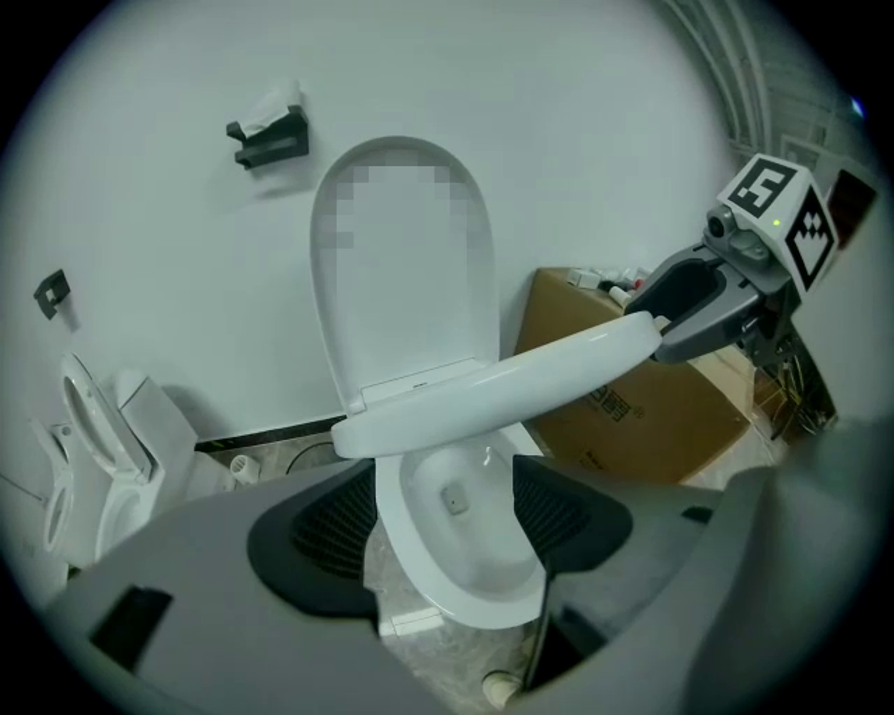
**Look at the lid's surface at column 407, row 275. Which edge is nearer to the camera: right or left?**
left

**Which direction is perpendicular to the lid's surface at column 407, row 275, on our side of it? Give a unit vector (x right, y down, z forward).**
[0.42, 0.42, -0.81]

